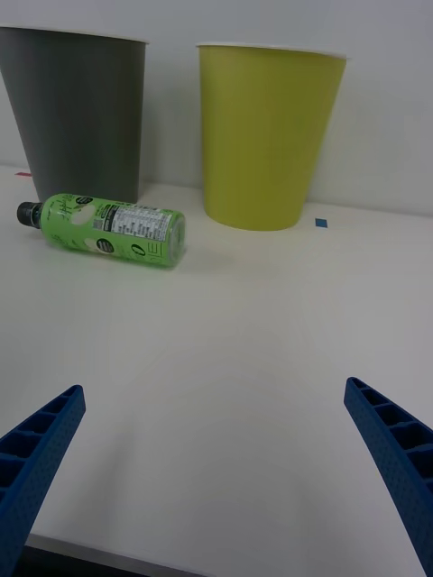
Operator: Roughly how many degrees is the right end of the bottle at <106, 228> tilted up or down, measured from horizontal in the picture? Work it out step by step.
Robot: Ends: right <184, 242>; left <17, 212>
Result: 10° down
